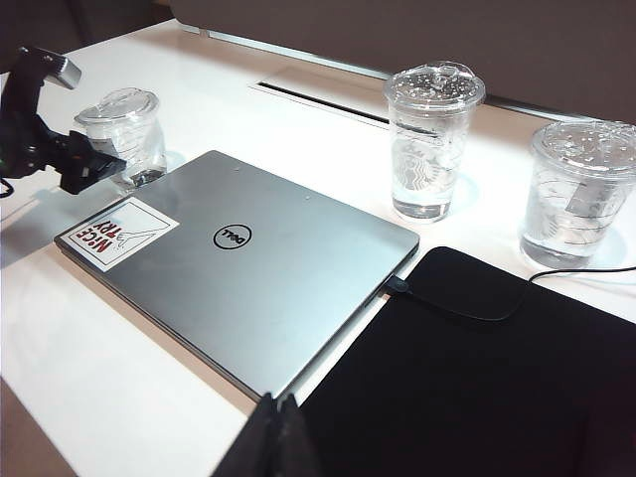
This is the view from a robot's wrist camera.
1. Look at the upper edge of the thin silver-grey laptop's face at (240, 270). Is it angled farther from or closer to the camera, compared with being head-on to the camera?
Farther
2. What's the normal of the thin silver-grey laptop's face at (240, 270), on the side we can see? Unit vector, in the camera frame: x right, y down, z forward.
x=-0.06, y=-0.75, z=-0.66
